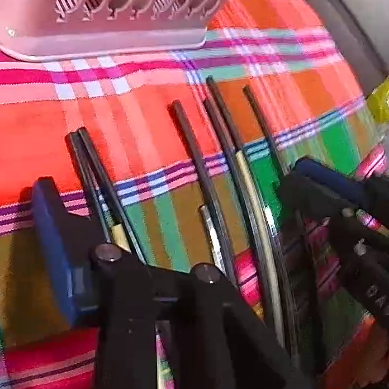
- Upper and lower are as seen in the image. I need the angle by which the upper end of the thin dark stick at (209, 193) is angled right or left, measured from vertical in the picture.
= left by 18 degrees
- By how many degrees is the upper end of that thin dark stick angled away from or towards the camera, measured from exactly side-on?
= away by 2 degrees
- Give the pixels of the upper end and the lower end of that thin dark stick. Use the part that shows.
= (173, 101) and (235, 287)
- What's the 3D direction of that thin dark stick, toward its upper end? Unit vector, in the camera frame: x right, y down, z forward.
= x=-0.37, y=-0.93, z=0.04
